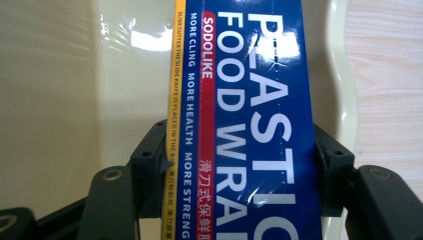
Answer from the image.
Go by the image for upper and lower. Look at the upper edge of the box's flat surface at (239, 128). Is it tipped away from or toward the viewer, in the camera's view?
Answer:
away
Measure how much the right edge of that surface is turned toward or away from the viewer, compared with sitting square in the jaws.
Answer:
2° away
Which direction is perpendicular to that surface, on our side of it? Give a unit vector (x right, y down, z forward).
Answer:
[0.04, -0.19, -0.98]
